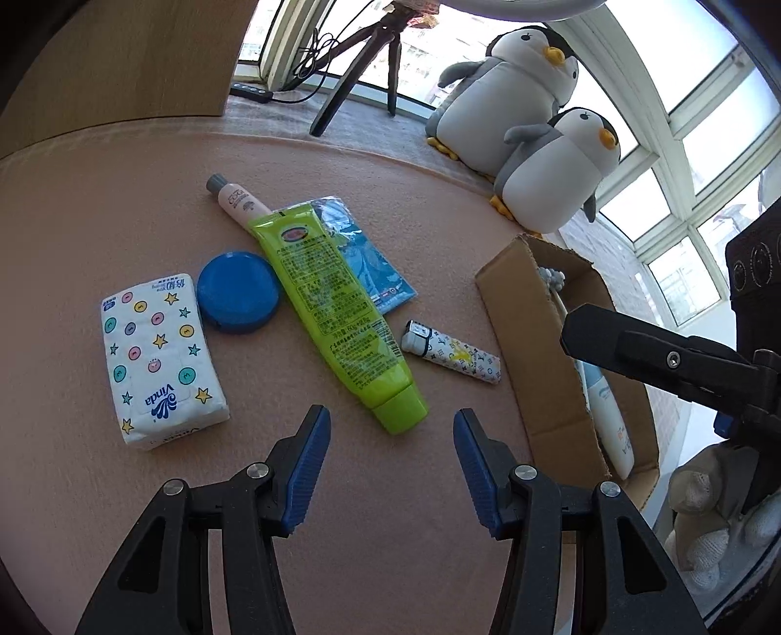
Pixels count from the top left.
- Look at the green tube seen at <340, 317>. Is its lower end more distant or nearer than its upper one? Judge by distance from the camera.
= nearer
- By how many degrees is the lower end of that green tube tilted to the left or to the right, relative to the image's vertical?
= right by 32°
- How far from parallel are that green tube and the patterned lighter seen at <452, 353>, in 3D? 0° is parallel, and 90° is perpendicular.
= 41°
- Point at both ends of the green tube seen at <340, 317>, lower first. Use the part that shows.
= <412, 426> and <273, 206>
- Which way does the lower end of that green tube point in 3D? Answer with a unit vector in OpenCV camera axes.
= [0.55, 0.82, -0.17]
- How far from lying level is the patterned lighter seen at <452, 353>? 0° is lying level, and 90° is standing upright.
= 0°
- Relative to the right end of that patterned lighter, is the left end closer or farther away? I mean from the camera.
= closer
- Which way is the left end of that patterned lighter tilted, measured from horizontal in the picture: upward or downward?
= up
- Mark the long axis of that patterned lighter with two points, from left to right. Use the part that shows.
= <403, 332> and <502, 374>
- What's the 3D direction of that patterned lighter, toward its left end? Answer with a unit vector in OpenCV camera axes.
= [-0.88, -0.38, -0.27]
